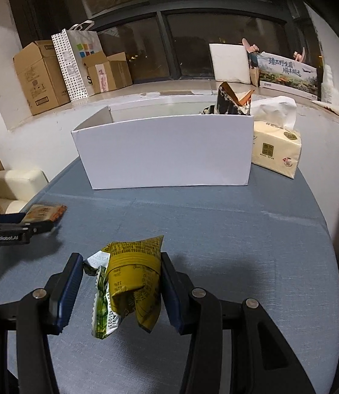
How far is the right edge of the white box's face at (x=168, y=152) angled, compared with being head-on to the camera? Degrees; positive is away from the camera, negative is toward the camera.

-2

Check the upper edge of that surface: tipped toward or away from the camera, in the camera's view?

Toward

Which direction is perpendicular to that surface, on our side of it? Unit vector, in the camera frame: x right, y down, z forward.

(-0.04, 0.64, -0.77)

